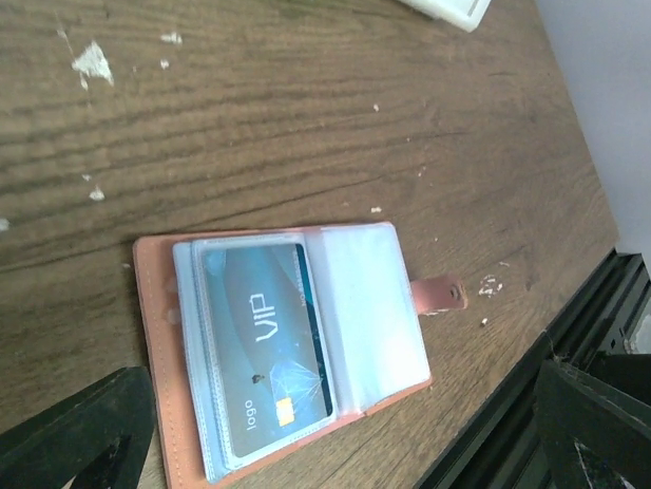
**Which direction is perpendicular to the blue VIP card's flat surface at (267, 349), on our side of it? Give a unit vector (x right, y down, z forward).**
(0.61, -0.20, -0.76)

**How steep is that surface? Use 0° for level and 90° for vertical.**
1 deg

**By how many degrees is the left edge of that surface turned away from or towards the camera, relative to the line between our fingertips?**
41 deg towards

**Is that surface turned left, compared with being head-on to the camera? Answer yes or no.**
no

